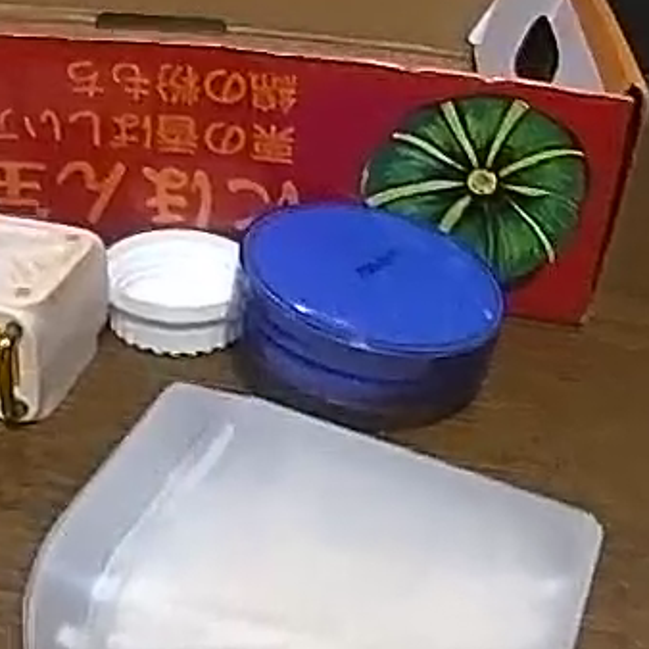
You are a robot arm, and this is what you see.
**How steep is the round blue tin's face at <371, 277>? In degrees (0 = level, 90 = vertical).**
7°

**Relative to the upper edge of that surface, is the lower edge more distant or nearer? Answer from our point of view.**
Nearer

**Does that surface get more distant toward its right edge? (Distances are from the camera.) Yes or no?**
Yes

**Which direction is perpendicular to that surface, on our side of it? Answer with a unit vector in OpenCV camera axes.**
(0.20, -0.80, -0.56)

